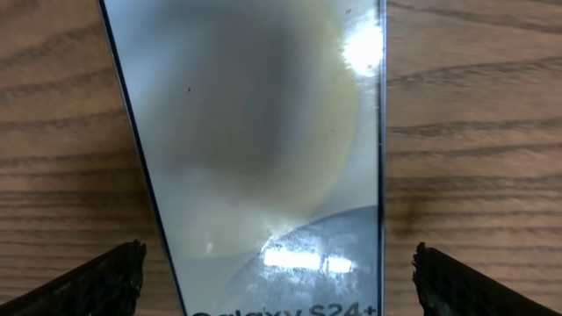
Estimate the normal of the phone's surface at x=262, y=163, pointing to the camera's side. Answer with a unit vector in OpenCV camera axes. (-0.02, 0.25, -0.97)
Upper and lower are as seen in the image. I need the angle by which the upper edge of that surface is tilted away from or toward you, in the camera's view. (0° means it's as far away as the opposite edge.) 16° toward me.
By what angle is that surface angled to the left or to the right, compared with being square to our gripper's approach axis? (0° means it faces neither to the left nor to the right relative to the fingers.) 1° to the left.
